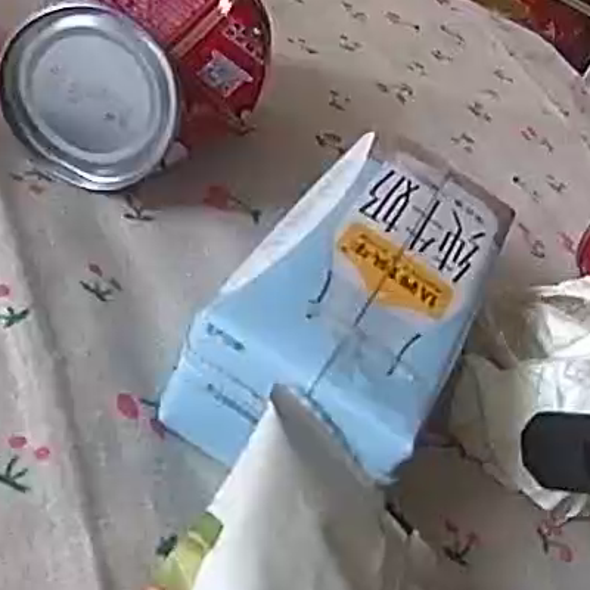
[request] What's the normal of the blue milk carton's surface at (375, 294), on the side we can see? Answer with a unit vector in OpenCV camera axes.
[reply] (0.39, -0.69, -0.61)
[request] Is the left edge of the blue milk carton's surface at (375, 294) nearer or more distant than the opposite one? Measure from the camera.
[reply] nearer
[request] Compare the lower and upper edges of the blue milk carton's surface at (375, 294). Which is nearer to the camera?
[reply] lower
